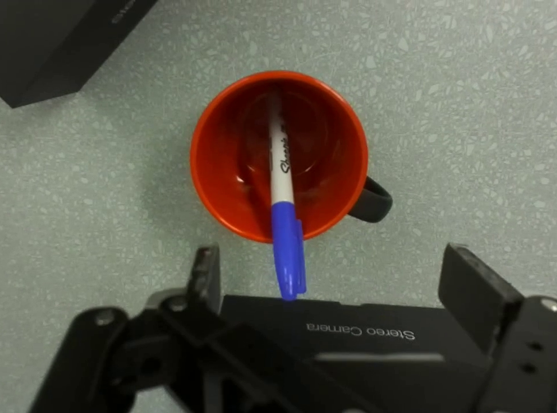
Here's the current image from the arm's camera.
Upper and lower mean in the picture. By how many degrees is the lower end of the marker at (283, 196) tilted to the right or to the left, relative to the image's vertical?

right by 5 degrees

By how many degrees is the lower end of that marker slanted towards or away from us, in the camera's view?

towards by 29 degrees

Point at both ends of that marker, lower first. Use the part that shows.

(292, 300) and (273, 92)

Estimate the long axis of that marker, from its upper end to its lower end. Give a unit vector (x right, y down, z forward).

(0.07, 0.89, -0.44)

